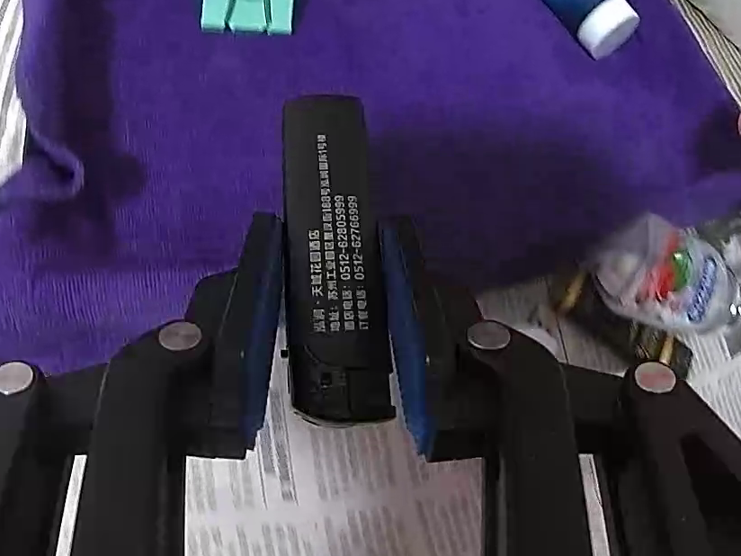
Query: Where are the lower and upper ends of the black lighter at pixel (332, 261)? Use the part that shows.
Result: (346, 425) and (320, 94)
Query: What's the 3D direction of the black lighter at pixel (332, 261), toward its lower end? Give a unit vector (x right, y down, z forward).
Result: x=0.10, y=0.97, z=-0.23
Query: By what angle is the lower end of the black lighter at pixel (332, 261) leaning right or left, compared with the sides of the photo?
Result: 4° right
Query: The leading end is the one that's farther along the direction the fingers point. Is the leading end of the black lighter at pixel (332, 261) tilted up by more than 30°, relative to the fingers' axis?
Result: yep
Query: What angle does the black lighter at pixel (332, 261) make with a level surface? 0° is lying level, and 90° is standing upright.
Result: 3°
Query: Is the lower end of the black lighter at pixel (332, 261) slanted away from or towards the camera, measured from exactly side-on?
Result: towards
